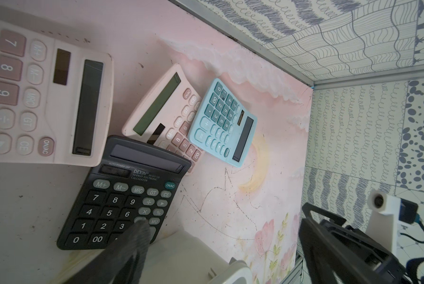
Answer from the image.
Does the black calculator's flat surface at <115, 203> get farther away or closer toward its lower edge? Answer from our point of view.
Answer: farther away
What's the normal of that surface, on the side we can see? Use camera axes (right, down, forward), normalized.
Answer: x=0.54, y=0.23, z=-0.81
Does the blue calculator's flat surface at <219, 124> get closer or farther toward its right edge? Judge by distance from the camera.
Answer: farther
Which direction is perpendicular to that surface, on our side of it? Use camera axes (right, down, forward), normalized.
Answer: x=0.67, y=0.15, z=-0.73
